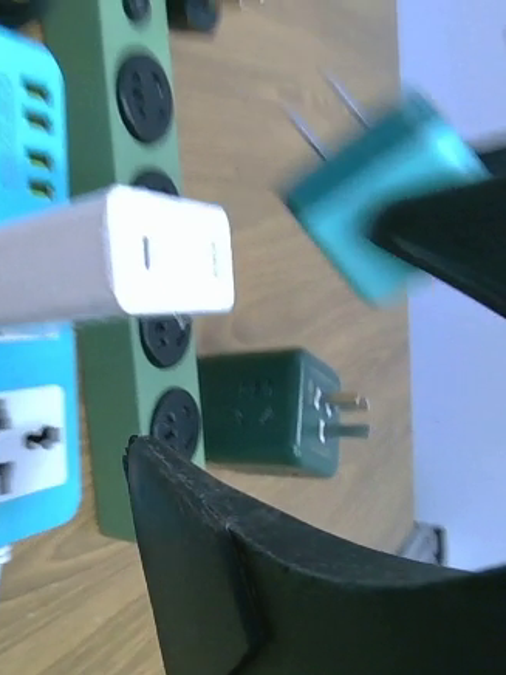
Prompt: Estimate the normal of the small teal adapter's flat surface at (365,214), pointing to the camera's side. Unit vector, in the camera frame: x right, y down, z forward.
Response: (-0.18, 0.45, -0.87)

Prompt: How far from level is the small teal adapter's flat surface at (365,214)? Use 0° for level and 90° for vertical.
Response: 78°.

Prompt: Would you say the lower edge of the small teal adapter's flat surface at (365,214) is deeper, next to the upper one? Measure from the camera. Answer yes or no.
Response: Yes.

